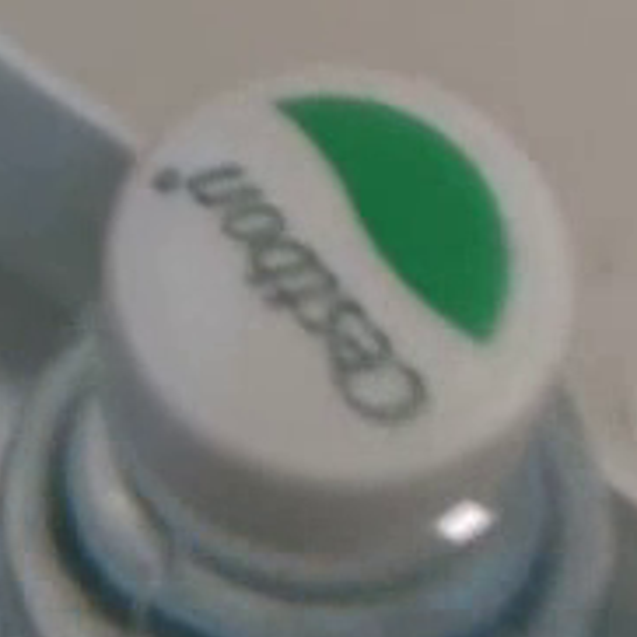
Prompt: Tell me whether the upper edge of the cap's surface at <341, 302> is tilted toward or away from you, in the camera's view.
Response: away

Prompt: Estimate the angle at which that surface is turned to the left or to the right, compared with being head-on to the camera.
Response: right by 4 deg

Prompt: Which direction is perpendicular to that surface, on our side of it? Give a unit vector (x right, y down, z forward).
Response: [0.05, -0.36, -0.93]

